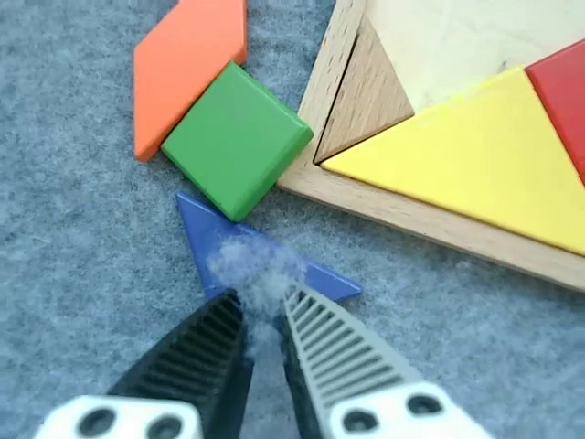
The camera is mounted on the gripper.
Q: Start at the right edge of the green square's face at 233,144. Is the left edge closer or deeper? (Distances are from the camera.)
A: deeper
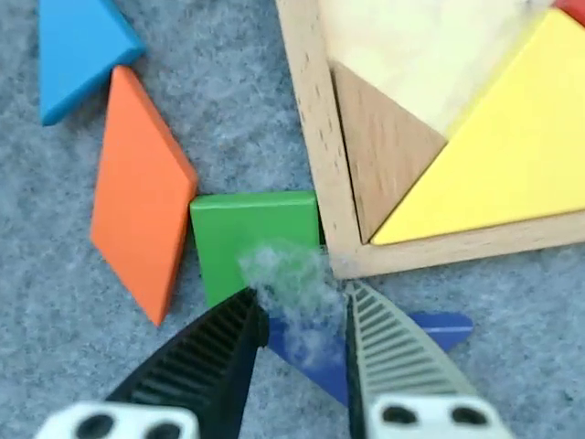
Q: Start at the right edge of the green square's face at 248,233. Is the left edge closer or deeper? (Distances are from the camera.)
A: deeper
